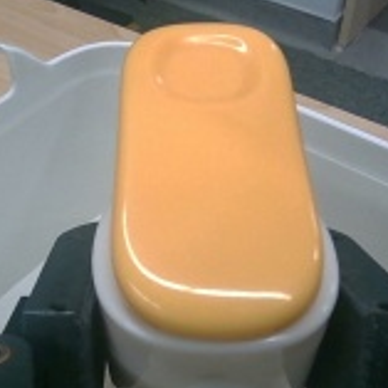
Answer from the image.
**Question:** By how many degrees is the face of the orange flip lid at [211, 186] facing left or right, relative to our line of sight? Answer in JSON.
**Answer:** {"direction": "right", "degrees": 8}

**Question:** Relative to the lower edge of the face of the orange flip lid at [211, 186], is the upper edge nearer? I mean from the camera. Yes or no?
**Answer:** no

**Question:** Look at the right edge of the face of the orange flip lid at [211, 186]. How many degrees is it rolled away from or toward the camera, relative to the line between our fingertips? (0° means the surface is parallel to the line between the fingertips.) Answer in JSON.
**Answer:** {"direction": "none", "degrees": 0}

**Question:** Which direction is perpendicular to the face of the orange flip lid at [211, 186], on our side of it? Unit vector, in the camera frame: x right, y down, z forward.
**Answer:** (0.08, -0.59, -0.81)

